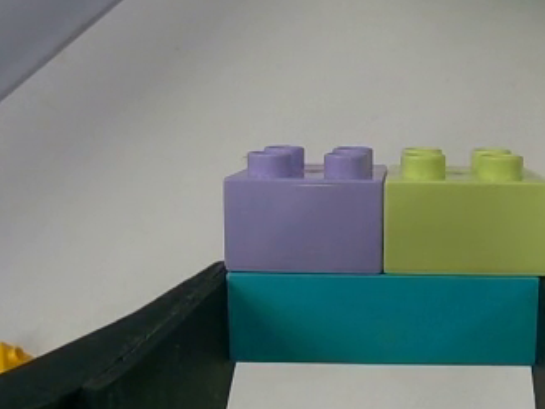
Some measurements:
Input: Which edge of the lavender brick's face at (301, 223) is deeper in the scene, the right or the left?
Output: left
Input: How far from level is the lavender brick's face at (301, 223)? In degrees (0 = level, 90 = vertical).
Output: 44 deg
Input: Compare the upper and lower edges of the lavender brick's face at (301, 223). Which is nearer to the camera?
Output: upper
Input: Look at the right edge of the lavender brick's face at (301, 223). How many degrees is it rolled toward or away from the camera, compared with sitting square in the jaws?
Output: 0 deg
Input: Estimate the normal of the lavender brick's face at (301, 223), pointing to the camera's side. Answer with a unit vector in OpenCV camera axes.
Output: (-0.20, 0.18, -0.96)
